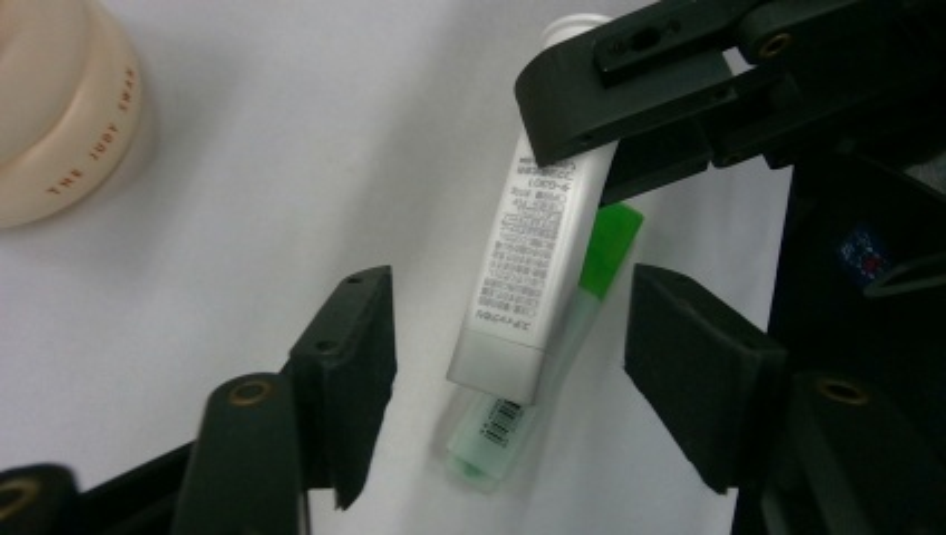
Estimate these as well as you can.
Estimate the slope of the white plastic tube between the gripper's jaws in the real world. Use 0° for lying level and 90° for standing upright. 7 degrees
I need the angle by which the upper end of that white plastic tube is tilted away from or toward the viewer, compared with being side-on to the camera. 10 degrees away from the viewer
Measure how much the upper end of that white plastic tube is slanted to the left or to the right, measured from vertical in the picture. 20 degrees to the right
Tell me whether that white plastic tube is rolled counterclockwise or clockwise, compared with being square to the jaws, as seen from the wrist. clockwise
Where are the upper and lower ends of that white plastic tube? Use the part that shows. column 579, row 132 and column 484, row 393
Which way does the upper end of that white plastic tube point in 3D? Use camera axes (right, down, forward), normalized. (0.35, -0.93, 0.12)
